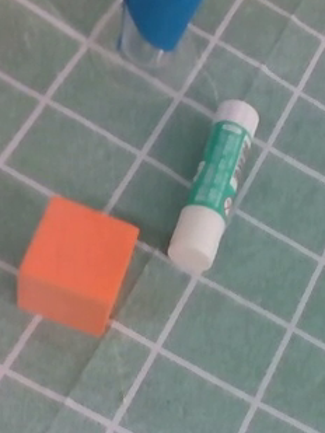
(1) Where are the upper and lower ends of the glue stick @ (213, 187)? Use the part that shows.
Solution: (242, 102) and (186, 270)
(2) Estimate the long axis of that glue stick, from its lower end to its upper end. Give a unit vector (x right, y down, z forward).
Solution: [0.30, -0.80, 0.52]
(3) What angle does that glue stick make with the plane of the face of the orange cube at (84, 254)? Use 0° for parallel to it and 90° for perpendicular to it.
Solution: 2°
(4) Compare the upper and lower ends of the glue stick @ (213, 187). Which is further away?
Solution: upper
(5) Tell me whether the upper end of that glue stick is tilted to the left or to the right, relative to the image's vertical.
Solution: right
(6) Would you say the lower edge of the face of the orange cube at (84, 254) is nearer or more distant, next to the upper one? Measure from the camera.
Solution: nearer
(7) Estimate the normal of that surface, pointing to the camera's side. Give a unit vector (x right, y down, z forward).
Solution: [0.20, -0.45, -0.87]
